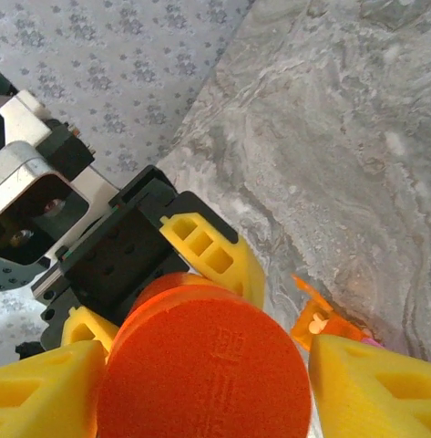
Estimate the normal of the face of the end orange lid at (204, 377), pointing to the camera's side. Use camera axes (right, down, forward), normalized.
x=0.17, y=-0.07, z=-0.98
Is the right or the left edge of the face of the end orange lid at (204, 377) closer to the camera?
Left
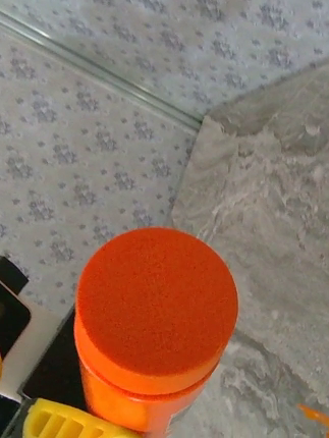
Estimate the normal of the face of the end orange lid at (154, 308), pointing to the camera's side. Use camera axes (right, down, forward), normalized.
x=0.06, y=-0.48, z=-0.88
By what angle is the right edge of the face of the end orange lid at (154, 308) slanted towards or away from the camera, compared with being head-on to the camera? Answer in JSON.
{"direction": "away", "degrees": 2}
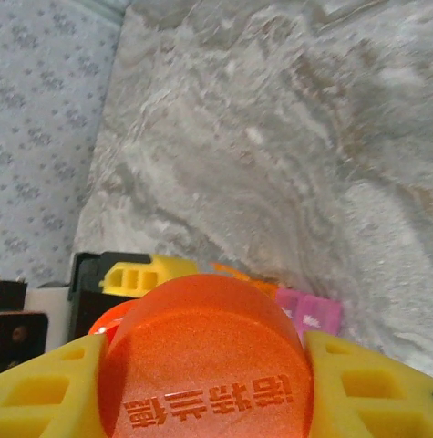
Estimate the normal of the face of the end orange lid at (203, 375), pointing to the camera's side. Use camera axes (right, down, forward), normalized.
x=0.02, y=0.18, z=-0.98
